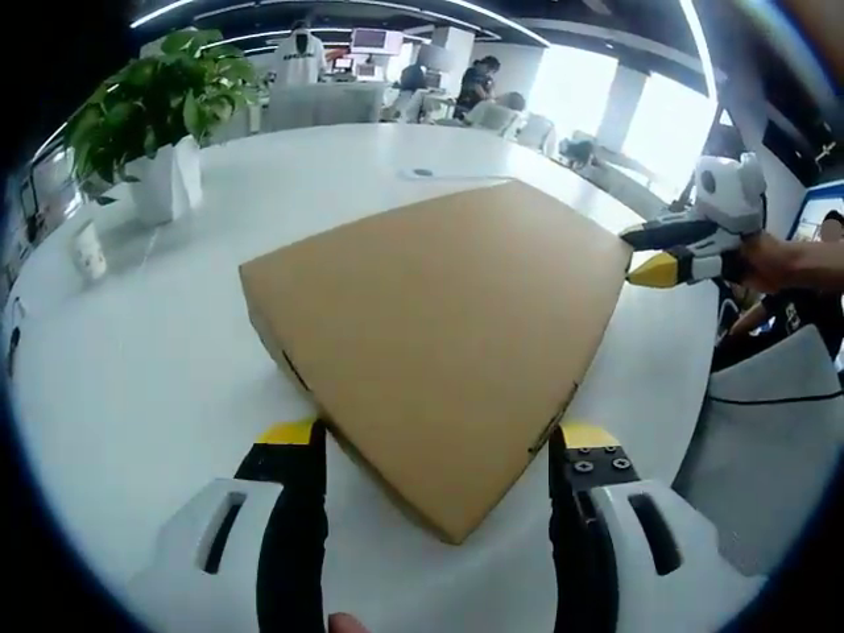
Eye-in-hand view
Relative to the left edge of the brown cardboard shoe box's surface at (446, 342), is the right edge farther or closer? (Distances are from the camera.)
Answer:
farther
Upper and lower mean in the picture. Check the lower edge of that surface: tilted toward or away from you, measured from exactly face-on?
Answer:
toward
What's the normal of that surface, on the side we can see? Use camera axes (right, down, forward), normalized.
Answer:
[0.17, -0.64, -0.75]
